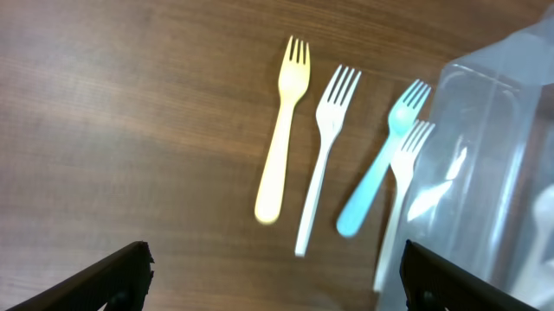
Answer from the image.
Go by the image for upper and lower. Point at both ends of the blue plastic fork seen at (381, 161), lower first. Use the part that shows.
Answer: (343, 235) and (421, 80)
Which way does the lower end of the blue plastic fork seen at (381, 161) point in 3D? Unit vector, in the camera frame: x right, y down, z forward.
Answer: (-0.47, 0.88, -0.08)
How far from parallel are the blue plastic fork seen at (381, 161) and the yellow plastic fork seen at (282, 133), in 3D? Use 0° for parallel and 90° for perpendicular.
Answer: 18 degrees
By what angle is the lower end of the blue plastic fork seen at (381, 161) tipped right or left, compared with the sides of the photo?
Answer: Left by 27 degrees
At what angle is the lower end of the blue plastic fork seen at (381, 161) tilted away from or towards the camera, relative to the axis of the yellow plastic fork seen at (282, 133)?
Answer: Towards the camera by 11 degrees
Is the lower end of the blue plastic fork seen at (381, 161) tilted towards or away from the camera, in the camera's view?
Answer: Towards the camera
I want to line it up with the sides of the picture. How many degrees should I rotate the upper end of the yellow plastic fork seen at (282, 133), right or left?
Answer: Turn it left by 11 degrees
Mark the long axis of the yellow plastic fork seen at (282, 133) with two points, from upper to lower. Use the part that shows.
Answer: (300, 38) and (264, 224)
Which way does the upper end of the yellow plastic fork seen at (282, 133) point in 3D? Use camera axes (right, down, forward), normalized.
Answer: (0.19, -0.98, -0.01)
